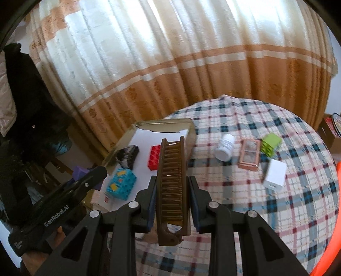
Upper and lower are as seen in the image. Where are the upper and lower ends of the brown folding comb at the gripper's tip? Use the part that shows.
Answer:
column 172, row 135 and column 172, row 246
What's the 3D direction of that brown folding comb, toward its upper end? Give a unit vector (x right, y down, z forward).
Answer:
[0.00, -0.78, 0.62]
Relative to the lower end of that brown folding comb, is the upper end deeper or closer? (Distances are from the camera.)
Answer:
deeper
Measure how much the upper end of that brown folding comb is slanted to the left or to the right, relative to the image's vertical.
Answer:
0 degrees
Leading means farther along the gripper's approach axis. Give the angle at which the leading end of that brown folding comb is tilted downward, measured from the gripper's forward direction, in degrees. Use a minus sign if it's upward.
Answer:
-40
